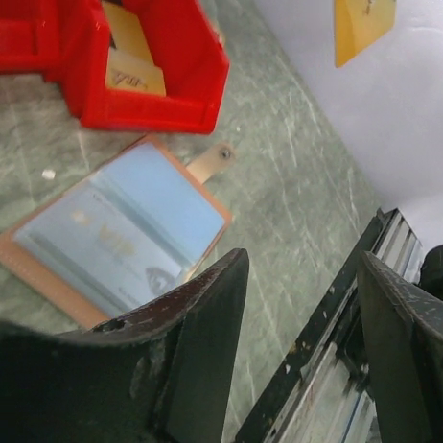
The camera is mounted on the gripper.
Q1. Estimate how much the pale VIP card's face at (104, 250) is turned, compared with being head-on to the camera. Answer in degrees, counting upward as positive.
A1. 26

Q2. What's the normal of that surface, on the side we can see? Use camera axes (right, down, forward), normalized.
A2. [0.62, -0.44, -0.65]

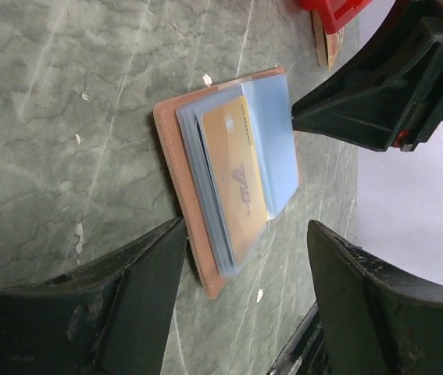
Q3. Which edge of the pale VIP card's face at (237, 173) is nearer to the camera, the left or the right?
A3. The left edge

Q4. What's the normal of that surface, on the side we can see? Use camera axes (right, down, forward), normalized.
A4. [0.86, 0.00, -0.51]

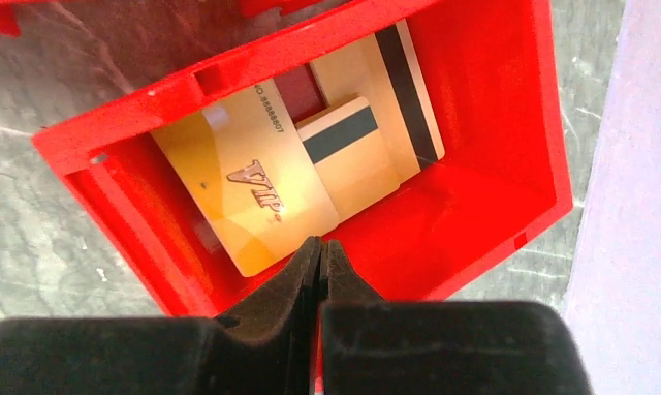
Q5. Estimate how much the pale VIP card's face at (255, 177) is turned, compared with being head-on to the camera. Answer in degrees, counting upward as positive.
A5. -13

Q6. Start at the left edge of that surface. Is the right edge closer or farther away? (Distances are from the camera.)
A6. Farther away

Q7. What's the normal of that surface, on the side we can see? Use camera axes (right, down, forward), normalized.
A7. [0.37, 0.27, -0.89]

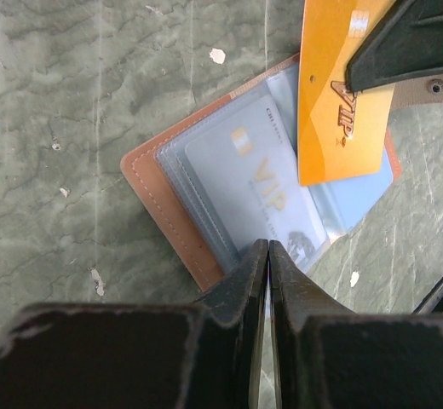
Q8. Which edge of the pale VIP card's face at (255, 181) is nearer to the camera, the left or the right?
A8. The left edge

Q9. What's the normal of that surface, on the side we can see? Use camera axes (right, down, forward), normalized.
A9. [0.55, 0.05, -0.83]

